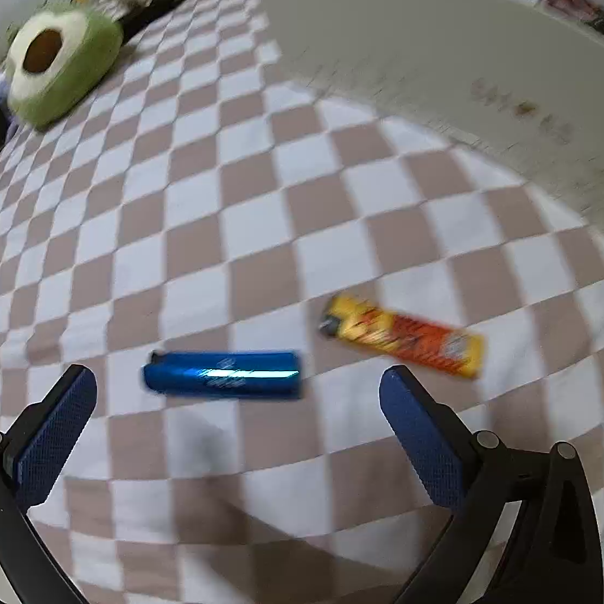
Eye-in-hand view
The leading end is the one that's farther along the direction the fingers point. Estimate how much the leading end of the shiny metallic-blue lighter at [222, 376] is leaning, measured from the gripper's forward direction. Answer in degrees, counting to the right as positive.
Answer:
-75
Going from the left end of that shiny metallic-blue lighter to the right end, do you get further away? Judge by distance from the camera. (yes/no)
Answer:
No
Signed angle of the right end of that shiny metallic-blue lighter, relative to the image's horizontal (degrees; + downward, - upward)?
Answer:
1
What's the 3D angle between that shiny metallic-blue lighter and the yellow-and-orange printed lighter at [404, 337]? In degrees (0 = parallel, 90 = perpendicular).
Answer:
25 deg
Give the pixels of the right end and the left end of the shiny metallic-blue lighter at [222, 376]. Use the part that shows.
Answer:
[303, 376] and [141, 373]
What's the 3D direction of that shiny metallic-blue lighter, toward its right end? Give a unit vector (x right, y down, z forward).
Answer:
x=0.99, y=-0.07, z=-0.11
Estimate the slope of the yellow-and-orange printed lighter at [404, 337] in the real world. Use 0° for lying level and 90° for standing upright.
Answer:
1 deg
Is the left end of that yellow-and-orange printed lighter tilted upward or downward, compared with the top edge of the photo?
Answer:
Upward
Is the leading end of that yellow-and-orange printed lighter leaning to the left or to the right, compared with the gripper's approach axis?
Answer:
To the left
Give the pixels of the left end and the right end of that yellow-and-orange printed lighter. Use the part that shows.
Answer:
[325, 309] and [483, 364]
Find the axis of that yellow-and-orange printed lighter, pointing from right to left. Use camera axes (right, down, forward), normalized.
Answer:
x=-0.91, y=-0.32, z=0.27
